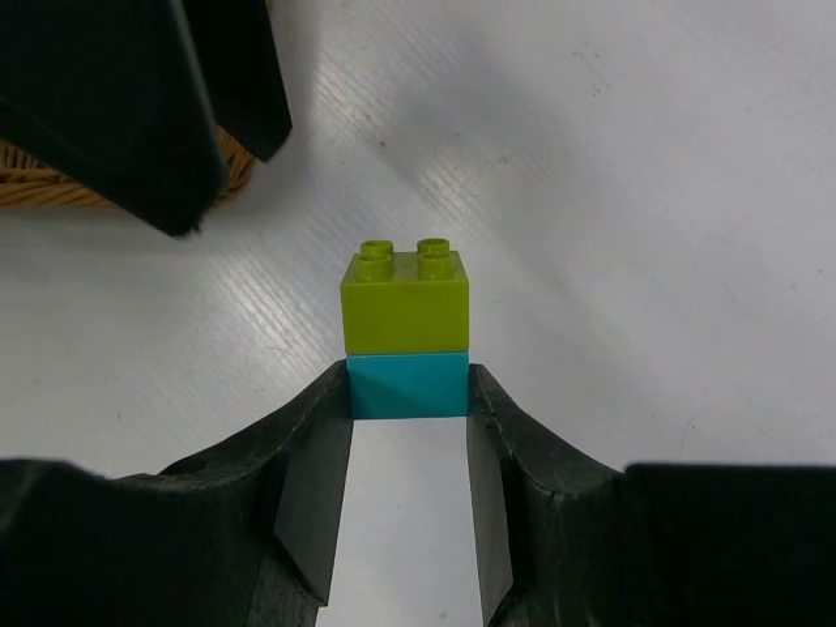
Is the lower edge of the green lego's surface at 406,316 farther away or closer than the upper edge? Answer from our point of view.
farther away
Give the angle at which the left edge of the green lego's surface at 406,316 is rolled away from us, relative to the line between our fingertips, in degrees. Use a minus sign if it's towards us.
-2
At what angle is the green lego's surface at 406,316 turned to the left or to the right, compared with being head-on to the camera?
1 degree to the left
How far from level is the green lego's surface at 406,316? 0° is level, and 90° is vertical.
18 degrees
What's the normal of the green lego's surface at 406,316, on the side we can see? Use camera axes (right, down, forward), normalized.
[0.00, 0.30, -0.95]
